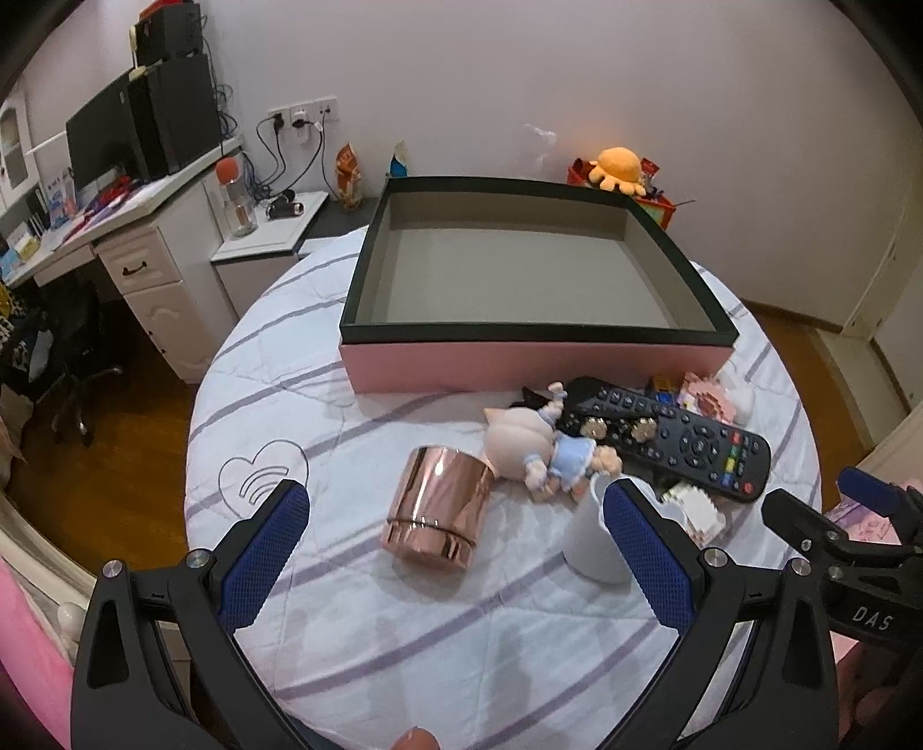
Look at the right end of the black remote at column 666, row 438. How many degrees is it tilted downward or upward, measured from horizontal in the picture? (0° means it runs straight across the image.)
Down by 24°.
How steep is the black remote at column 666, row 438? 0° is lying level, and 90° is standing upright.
10°.
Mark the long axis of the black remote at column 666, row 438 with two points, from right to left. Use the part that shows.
column 766, row 483 and column 563, row 394
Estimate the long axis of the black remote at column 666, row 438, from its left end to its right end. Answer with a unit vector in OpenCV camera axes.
(0.82, 0.35, -0.46)
